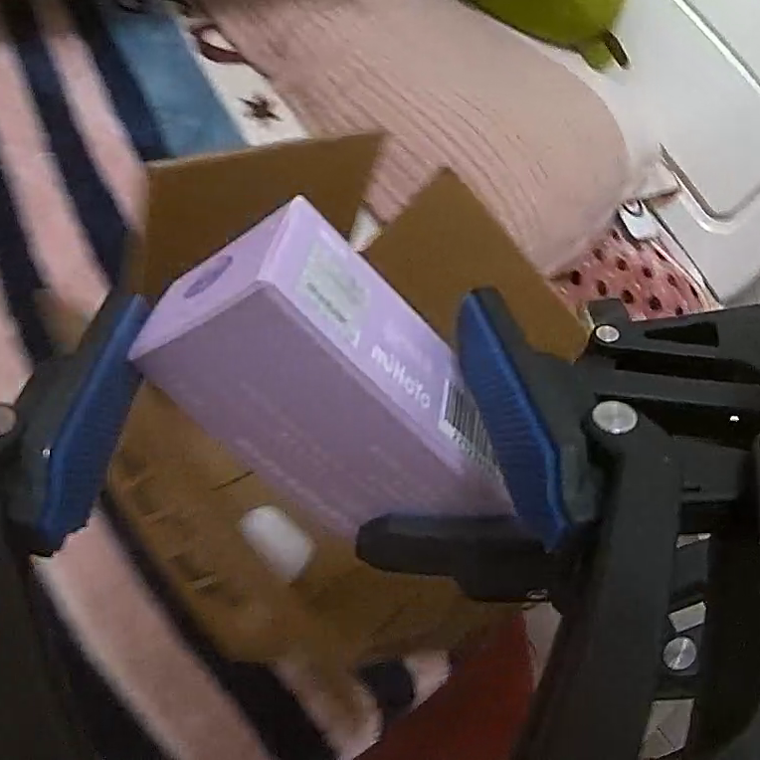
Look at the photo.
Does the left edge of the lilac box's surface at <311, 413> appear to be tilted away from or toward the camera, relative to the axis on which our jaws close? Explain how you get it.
Normal (right, down, forward): (-0.03, 0.68, -0.73)
Line between the fingertips: (0.99, -0.02, 0.14)
Result: away

